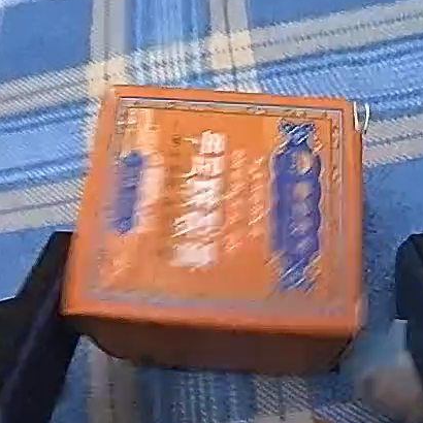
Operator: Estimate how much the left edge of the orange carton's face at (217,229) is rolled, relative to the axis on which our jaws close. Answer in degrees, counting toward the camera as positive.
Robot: 0
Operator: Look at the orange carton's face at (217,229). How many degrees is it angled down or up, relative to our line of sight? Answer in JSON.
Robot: {"direction": "up", "degrees": 20}
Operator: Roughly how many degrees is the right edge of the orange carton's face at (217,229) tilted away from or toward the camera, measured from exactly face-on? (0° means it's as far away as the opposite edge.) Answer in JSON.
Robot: {"direction": "toward", "degrees": 2}
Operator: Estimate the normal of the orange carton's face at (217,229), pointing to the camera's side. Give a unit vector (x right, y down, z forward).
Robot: (-0.04, -0.36, -0.93)
